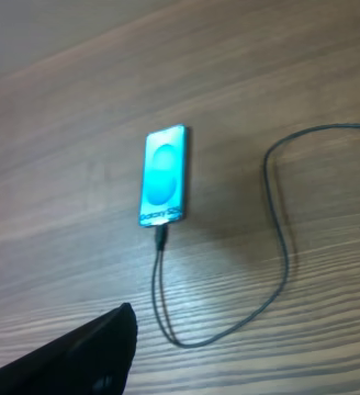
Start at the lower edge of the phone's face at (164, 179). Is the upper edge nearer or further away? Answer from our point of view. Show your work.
Normal (right, down, forward): x=-0.59, y=-0.34, z=-0.73
Result: further away
